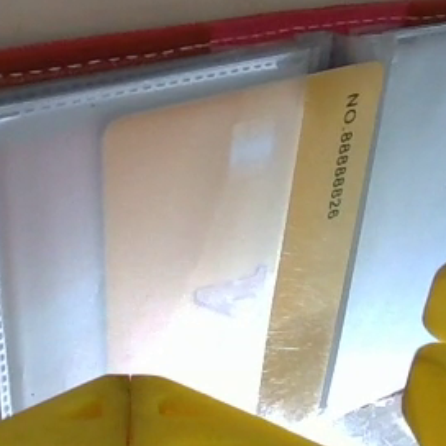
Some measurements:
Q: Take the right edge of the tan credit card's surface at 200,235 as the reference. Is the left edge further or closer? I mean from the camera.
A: closer
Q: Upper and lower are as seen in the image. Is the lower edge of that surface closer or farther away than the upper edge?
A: farther away
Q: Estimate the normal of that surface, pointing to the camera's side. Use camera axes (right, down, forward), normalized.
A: [0.59, 0.45, -0.67]
